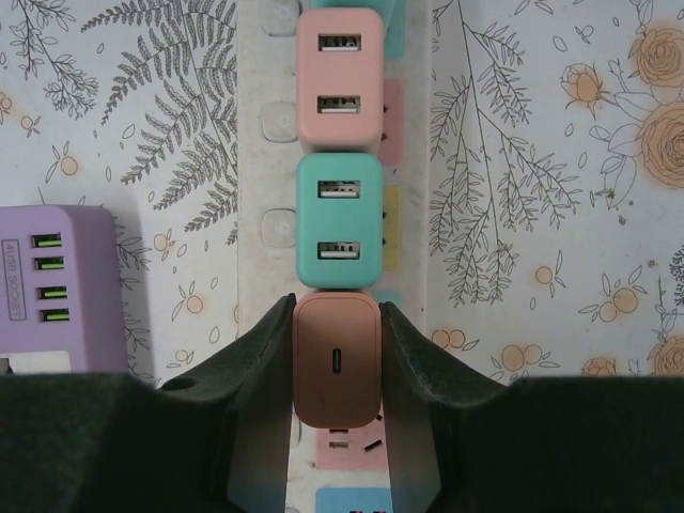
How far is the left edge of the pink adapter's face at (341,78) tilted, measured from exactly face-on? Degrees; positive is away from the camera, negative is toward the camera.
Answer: 0
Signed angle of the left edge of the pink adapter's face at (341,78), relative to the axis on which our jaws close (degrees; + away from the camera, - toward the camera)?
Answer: -1
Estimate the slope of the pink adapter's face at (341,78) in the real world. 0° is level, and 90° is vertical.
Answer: 2°
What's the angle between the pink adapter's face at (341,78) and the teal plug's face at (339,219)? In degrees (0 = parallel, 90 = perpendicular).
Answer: 2°
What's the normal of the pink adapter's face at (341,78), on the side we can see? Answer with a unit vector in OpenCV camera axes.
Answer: [0.00, 0.05, -1.00]
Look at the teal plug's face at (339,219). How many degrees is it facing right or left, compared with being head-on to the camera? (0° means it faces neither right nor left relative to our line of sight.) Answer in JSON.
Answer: {"direction": "none", "degrees": 0}
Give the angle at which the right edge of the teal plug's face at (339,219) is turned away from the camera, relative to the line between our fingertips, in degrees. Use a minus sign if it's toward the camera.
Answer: 1
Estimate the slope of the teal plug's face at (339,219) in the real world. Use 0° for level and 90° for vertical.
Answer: 3°
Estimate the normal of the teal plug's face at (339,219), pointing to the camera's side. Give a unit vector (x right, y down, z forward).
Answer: [0.01, 0.03, -1.00]
